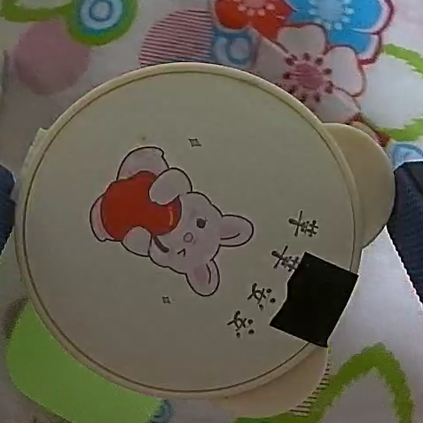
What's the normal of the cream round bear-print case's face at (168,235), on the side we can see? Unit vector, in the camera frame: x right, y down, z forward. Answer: [-0.02, 0.02, -1.00]
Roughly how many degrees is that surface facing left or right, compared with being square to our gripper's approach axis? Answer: Left by 3 degrees.
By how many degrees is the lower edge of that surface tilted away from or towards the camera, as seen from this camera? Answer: Away by 4 degrees.
